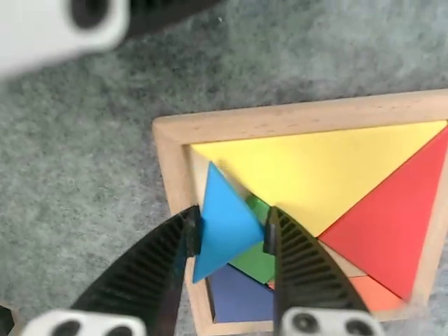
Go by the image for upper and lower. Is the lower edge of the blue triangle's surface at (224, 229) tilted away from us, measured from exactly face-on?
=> Yes
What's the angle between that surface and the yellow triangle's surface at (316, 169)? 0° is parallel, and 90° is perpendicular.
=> 17°
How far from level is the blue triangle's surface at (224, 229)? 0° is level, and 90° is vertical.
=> 19°
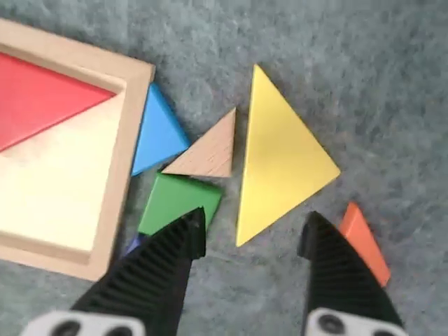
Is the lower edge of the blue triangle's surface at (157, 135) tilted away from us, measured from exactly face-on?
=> Yes
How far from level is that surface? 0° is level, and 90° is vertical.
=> 0°
